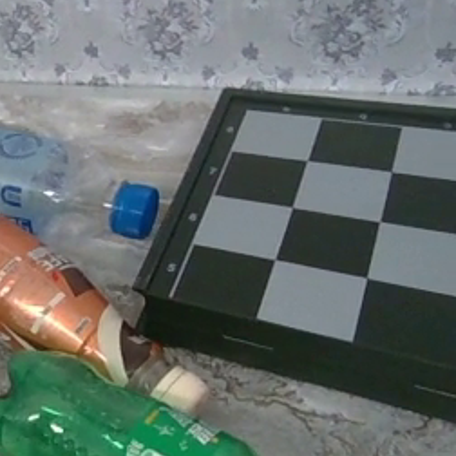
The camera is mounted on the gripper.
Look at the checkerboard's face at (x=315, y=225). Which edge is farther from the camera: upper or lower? The upper edge
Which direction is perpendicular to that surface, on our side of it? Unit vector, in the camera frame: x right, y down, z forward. x=0.06, y=-0.71, z=-0.71
